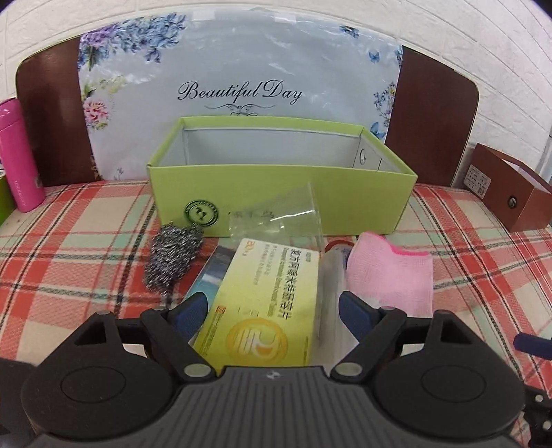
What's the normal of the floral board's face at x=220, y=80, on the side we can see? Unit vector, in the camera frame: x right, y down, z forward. (0.14, 0.61, -0.78)
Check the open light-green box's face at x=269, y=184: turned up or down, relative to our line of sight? Down
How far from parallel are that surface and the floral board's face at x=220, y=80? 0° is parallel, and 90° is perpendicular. 3 deg
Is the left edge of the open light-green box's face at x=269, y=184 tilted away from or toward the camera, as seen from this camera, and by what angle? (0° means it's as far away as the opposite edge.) Toward by 6 deg
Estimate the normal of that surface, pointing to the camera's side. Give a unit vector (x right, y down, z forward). (0.11, 0.65, -0.75)
